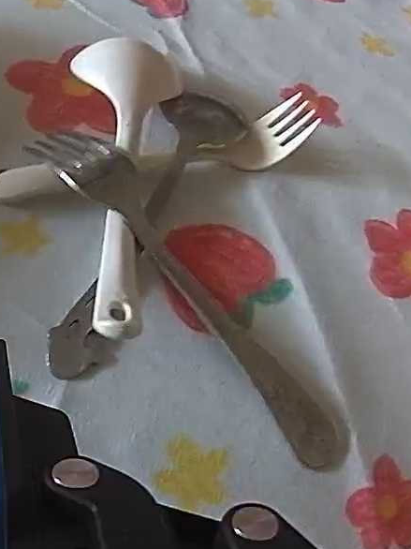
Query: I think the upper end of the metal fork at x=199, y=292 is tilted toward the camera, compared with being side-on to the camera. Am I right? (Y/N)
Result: N
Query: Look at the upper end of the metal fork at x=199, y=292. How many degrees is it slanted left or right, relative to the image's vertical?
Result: Left by 39°.
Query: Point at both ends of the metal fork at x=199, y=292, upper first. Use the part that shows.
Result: x=53, y=123 and x=333, y=468
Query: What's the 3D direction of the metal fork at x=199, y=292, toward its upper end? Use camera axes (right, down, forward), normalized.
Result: x=-0.64, y=-0.75, z=0.15
